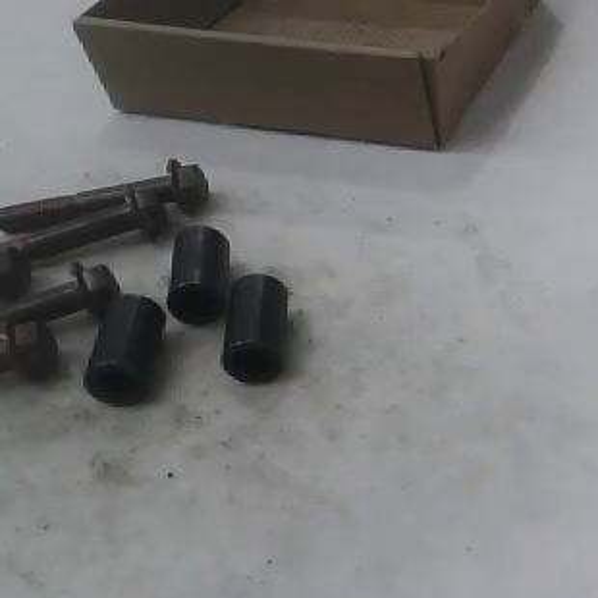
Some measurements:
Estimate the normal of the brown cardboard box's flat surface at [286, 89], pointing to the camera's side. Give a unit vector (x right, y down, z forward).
(-0.43, 0.67, -0.61)
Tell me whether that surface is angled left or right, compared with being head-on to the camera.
Left
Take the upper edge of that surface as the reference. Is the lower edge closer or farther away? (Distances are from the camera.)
Farther away
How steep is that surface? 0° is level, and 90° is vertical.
87 deg
